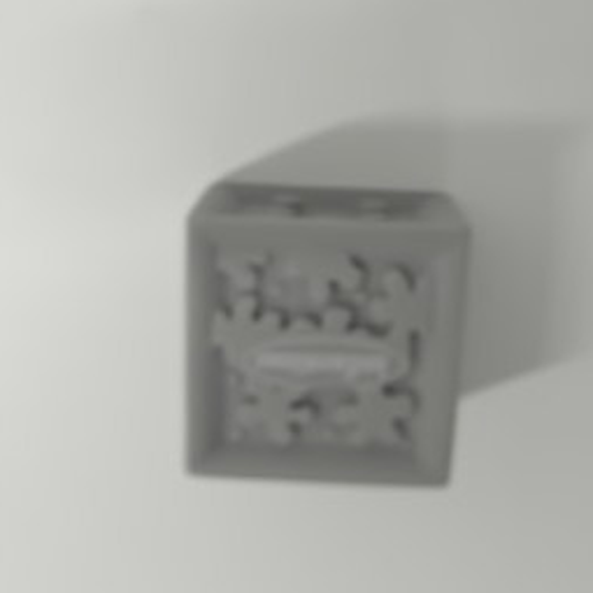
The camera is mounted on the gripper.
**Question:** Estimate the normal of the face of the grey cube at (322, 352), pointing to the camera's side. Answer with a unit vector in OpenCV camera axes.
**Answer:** x=-0.05, y=0.20, z=-0.98

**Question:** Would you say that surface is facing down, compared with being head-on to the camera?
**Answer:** Yes

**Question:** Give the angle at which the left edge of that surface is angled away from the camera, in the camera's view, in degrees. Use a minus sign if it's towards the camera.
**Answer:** 2

